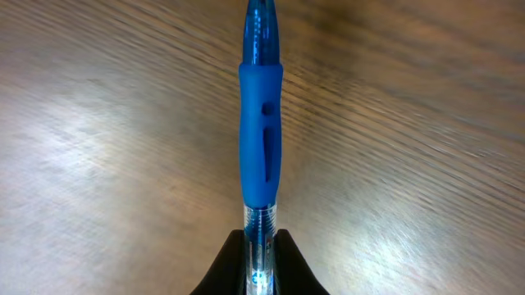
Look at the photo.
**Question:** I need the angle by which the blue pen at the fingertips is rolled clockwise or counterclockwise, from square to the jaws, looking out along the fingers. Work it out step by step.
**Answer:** Ends: upper (261, 0); lower (258, 294)
Axis, lower to upper (right, down, forward): [0.01, -0.98, -0.21]
Fingers: [0.01, -0.44, 0.90]
Result: 0°.

